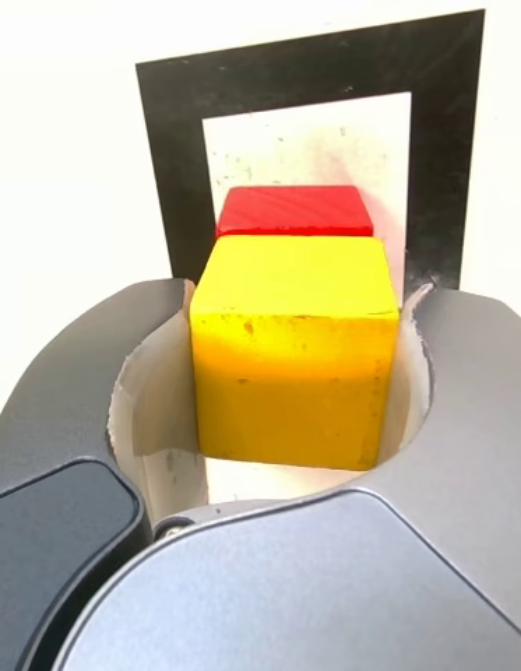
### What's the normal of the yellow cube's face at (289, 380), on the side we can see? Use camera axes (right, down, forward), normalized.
x=-0.07, y=0.44, z=-0.89

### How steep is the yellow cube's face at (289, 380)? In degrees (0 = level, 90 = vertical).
4 degrees

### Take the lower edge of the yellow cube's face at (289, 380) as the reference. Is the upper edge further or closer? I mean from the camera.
closer

